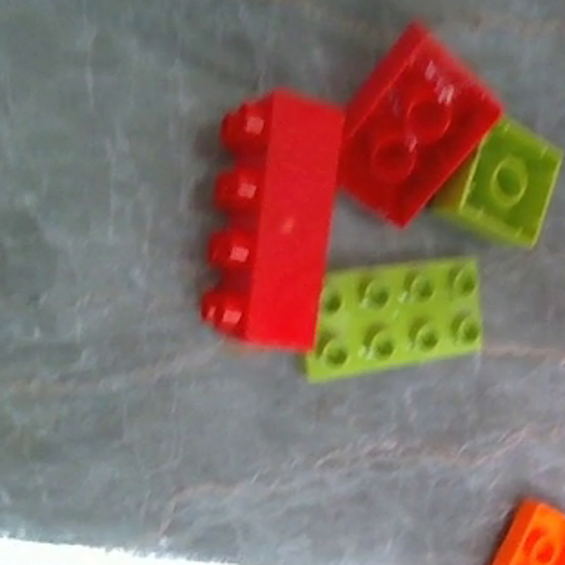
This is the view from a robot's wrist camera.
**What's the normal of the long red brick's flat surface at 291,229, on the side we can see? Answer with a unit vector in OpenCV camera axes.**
[0.28, 0.02, -0.96]

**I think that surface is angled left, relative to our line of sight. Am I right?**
No

